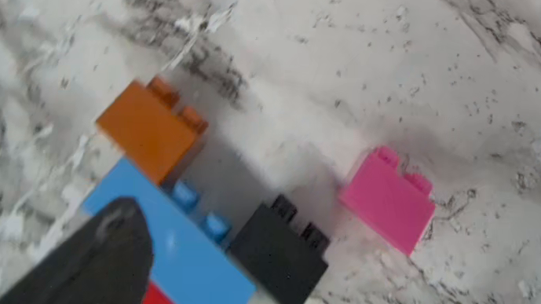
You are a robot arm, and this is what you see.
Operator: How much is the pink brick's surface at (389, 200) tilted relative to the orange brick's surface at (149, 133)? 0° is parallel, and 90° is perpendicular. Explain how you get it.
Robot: Normal (right, down, forward): [-0.12, 0.03, -0.99]
Other normal: [0.02, -0.04, -1.00]
Result: 9 deg
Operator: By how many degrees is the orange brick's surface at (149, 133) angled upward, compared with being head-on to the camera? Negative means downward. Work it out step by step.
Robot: Normal (right, down, forward): [0.02, -0.04, -1.00]
Result: 5
